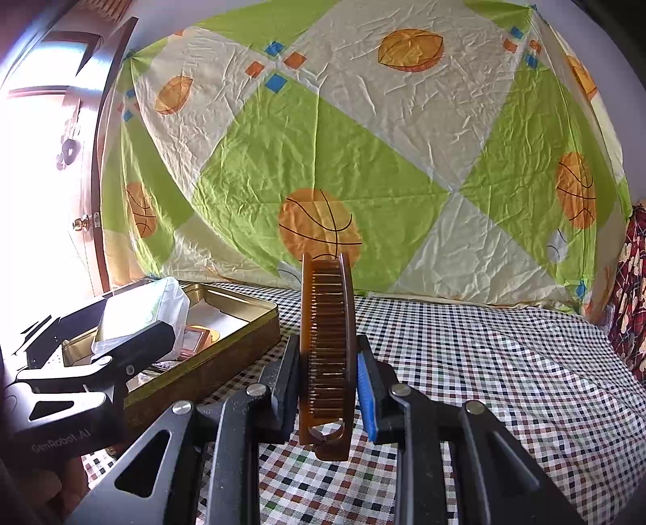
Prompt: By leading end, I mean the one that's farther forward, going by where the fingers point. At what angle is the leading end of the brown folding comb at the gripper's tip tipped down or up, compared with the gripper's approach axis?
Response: up by 56 degrees

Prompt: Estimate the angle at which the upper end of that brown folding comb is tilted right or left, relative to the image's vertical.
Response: right by 1 degree

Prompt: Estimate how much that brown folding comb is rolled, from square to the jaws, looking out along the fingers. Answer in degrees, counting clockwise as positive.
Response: 1

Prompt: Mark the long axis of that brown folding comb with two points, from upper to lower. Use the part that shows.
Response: x=328, y=253 and x=324, y=460

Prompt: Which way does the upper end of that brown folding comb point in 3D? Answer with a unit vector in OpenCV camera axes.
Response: x=0.02, y=-0.92, z=0.38

